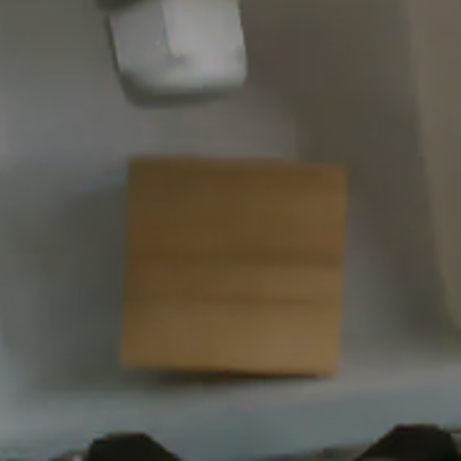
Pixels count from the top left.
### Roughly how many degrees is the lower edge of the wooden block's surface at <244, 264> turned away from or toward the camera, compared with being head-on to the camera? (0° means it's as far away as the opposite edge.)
away from the camera by 3°

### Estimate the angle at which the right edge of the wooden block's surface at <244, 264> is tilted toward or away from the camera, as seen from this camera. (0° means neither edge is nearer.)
away from the camera by 1°

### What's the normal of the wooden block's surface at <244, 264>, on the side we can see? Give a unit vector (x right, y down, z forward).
[0.01, 0.03, -1.00]

